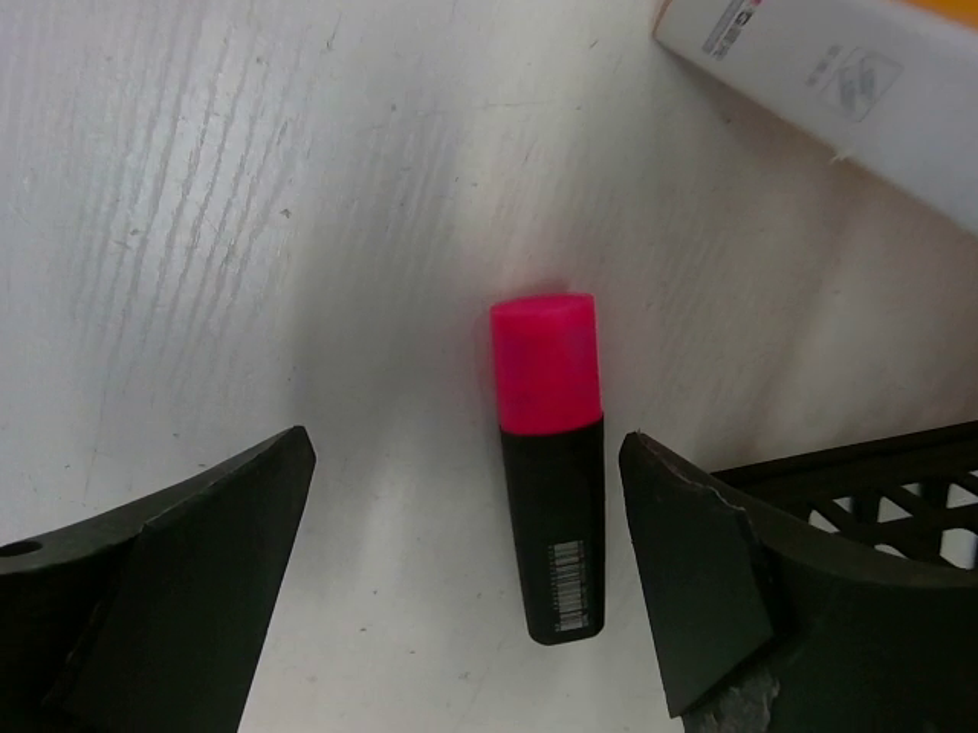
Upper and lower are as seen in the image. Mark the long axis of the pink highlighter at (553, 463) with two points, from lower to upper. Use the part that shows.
(569, 643) and (539, 296)
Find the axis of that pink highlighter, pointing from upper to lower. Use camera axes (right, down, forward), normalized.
[0.12, 0.93, 0.35]
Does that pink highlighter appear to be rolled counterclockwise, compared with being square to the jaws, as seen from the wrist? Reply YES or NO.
YES
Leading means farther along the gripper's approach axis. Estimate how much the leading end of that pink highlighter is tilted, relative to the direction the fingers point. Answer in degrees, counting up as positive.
61
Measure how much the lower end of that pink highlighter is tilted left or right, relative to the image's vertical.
right by 5 deg
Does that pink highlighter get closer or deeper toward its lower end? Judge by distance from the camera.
deeper
